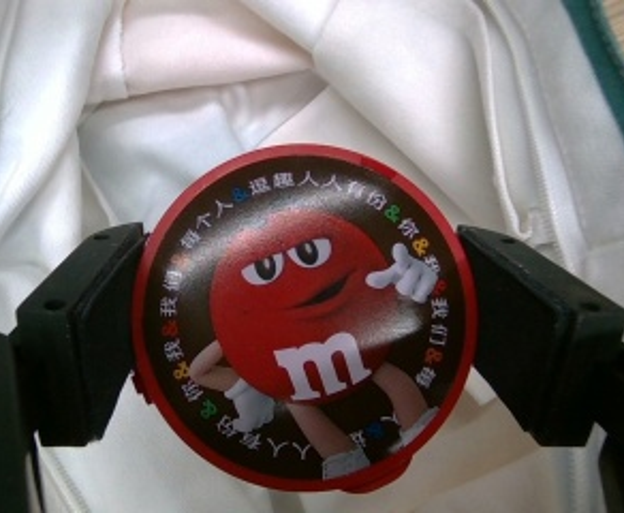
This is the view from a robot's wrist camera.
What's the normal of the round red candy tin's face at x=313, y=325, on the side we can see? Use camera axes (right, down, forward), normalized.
x=0.09, y=-0.13, z=-0.99

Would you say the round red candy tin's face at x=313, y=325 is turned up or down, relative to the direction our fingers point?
Up.

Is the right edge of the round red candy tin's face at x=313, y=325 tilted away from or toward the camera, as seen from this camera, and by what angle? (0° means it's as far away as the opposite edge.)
5° away.

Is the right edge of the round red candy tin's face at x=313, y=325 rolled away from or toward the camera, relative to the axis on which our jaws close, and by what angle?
0°.

